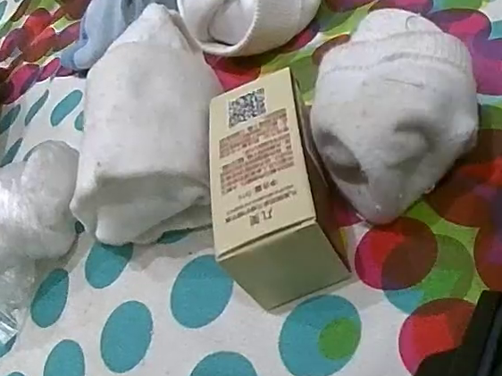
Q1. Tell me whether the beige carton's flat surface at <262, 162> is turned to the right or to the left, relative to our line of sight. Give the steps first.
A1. Normal (right, down, forward): x=-0.44, y=-0.59, z=-0.68
Result: to the left

